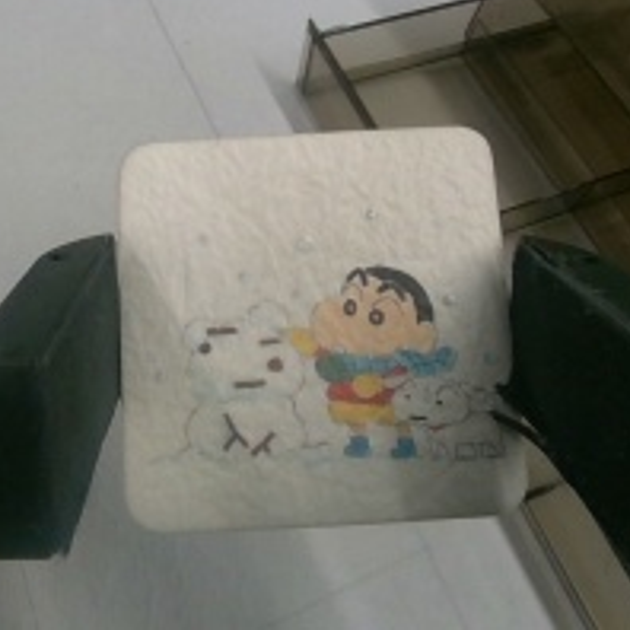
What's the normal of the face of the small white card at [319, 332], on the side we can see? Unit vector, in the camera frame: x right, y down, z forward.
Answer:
[0.07, -0.06, -1.00]
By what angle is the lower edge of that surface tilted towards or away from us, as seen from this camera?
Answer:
2° towards
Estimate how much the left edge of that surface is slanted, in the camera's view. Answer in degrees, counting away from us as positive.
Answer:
-4
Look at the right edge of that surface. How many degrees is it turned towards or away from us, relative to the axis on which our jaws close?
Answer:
2° towards
